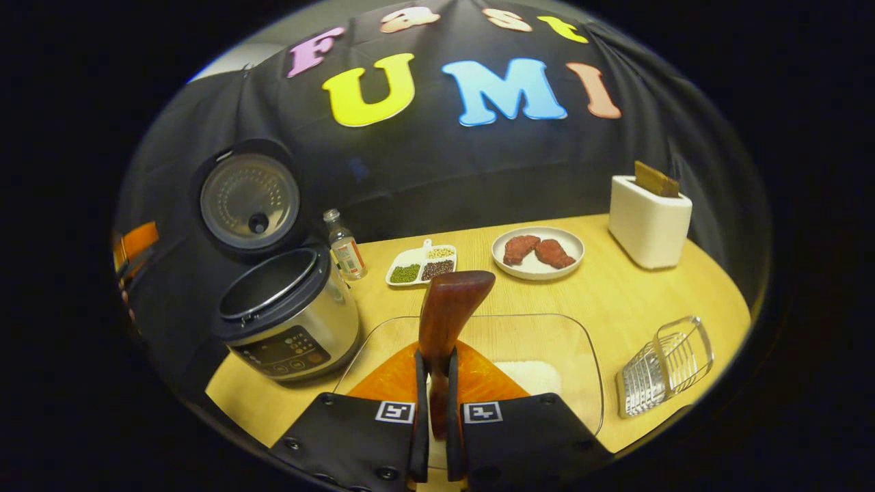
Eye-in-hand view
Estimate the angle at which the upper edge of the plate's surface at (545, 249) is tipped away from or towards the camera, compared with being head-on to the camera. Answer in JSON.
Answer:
{"direction": "away", "degrees": 58}
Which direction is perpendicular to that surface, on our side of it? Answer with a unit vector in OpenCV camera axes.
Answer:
x=-0.21, y=-0.86, z=-0.47
